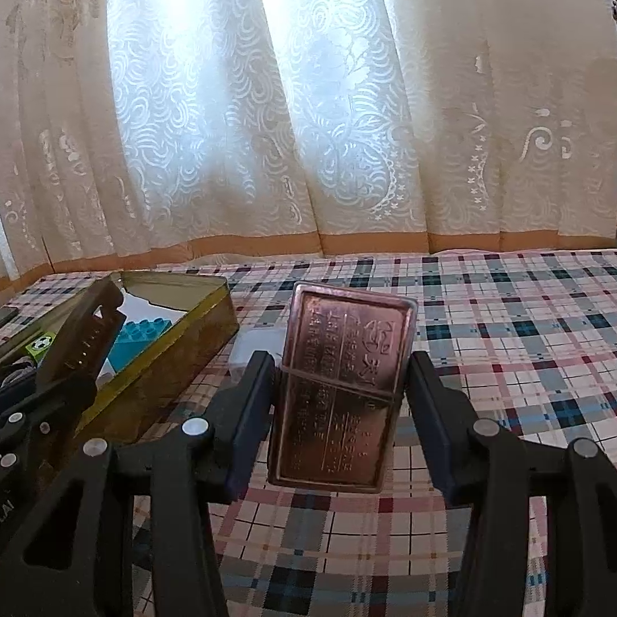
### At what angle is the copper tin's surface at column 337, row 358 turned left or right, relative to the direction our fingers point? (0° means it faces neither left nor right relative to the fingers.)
2 degrees right

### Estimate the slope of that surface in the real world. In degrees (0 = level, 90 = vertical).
59 degrees

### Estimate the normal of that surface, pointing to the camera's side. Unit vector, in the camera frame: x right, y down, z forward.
[-0.04, -0.02, -1.00]

